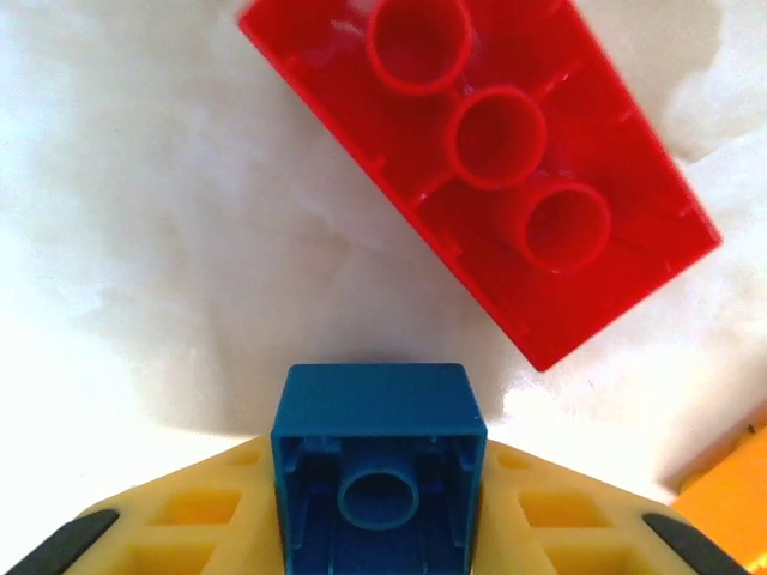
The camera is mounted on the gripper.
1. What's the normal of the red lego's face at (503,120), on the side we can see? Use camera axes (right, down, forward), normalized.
(0.05, 0.33, -0.94)
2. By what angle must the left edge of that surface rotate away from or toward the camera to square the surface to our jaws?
Turn it 3° away from the camera
